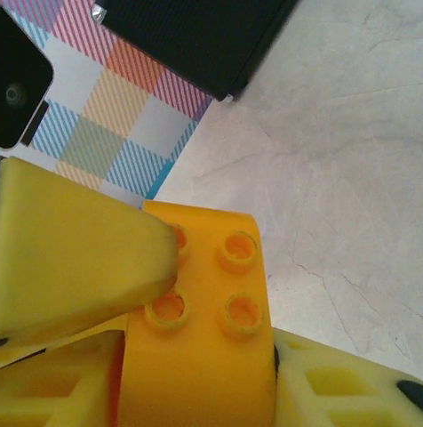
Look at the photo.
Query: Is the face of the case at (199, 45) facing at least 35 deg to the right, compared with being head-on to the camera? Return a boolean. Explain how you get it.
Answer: Normal (right, down, forward): x=0.36, y=0.49, z=-0.79
Result: False
